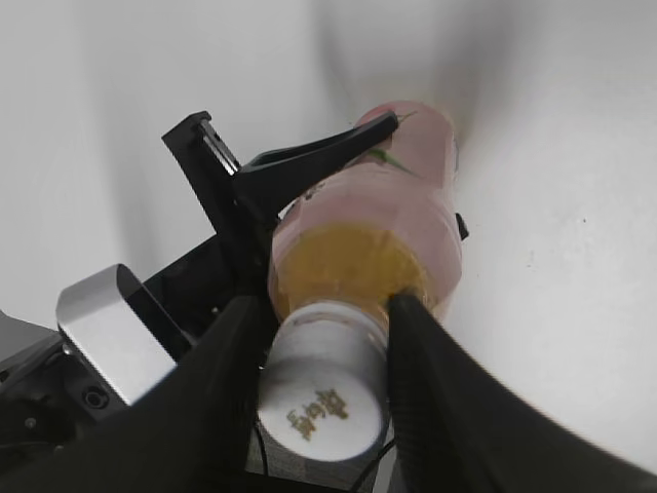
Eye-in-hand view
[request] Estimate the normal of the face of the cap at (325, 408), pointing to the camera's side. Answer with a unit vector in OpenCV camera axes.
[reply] (-0.19, 0.33, -0.92)
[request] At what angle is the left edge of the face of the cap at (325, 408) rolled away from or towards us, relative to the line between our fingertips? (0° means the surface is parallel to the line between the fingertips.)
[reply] away by 12 deg
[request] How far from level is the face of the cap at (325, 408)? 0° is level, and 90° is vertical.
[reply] 19 deg
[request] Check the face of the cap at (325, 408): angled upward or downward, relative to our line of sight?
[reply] down
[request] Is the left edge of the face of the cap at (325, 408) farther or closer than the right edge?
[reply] farther
